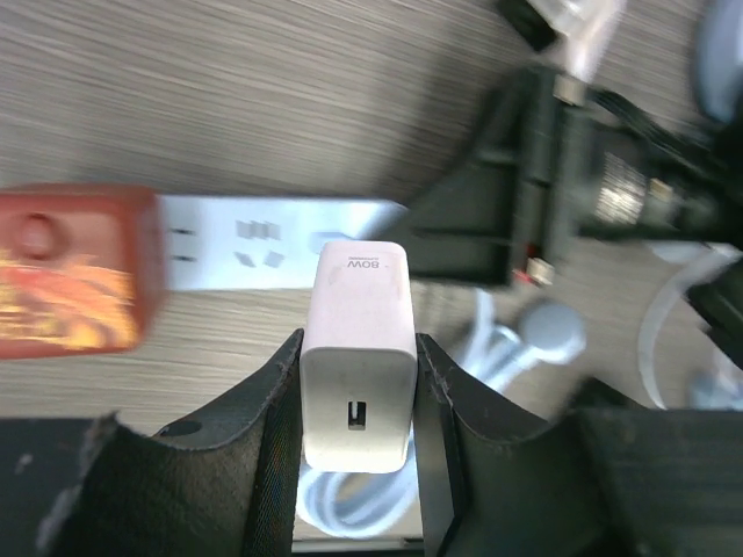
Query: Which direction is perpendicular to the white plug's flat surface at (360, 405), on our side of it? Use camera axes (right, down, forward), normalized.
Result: [-0.03, 0.51, -0.86]
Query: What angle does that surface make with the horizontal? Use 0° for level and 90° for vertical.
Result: 25°
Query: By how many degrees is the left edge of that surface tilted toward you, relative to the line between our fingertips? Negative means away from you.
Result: -2
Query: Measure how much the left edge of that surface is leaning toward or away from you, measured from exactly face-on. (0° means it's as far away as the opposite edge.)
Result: 4° away
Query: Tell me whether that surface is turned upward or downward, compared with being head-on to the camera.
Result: down
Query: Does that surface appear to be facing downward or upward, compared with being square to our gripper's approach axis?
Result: up
